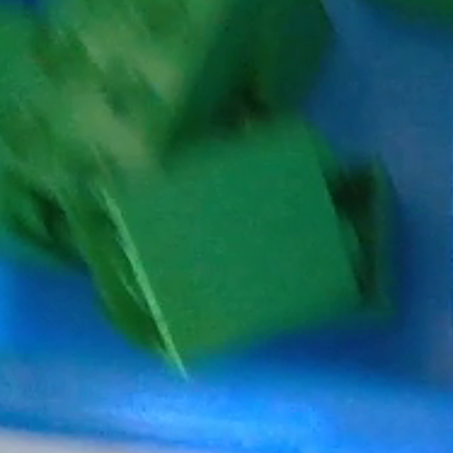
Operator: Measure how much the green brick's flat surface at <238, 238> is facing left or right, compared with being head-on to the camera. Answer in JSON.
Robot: {"direction": "right", "degrees": 8}
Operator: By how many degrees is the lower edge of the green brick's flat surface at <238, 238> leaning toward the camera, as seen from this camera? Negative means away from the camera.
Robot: 13
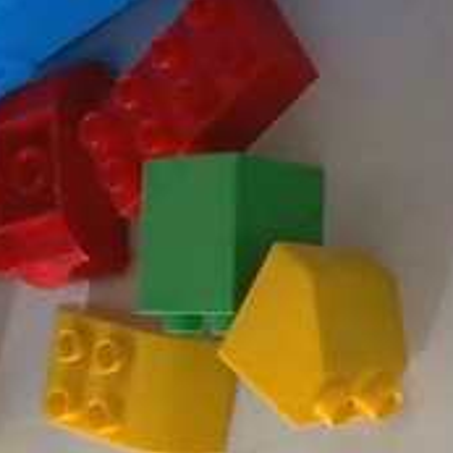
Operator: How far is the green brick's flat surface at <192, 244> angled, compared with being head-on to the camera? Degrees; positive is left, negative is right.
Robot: 46
